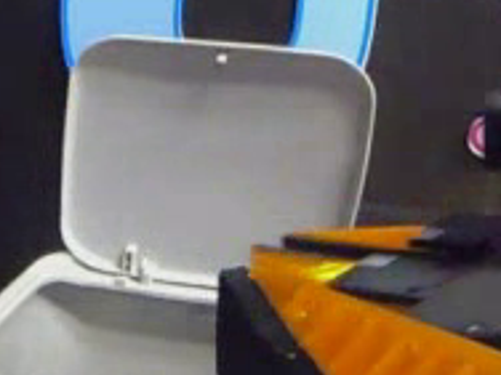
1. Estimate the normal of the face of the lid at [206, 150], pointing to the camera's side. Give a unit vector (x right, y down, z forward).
(-0.10, 0.44, -0.89)
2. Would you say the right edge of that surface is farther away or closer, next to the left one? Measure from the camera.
closer
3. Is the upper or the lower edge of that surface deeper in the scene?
the lower edge
